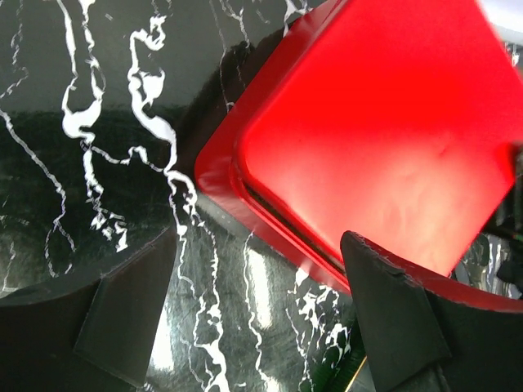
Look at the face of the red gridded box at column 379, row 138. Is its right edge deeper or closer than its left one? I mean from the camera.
deeper

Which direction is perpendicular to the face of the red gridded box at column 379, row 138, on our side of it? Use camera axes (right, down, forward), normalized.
(0.34, 0.11, -0.94)

